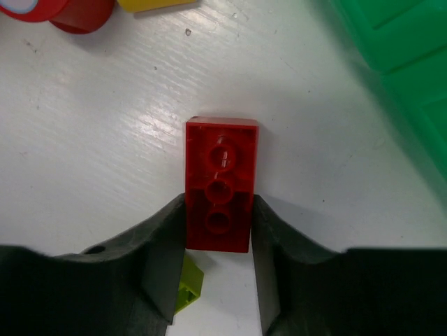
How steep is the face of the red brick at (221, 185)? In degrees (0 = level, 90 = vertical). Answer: 3 degrees
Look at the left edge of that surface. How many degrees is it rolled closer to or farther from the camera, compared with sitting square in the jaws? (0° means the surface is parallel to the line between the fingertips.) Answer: 2 degrees farther
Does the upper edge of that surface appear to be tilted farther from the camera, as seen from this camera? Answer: No
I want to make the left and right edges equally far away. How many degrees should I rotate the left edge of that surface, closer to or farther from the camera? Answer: Turn it 5 degrees closer to the camera
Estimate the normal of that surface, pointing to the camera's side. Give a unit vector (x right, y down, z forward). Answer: [-0.07, 0.28, -0.96]
